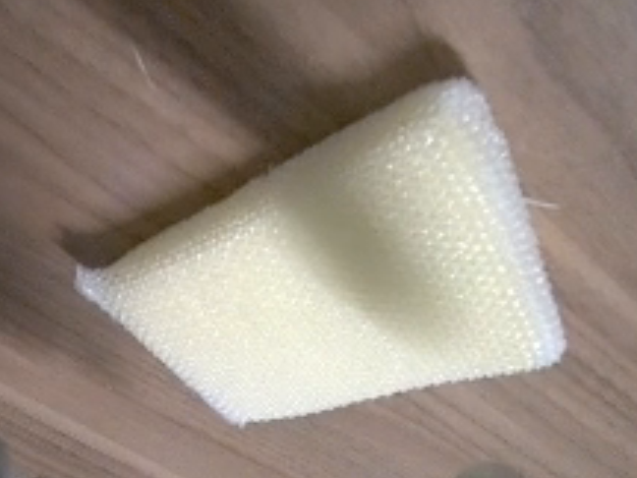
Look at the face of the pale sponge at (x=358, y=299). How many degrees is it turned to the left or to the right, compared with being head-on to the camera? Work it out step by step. Normal (right, down, forward): [-0.08, 0.64, -0.76]
Result: 4 degrees left
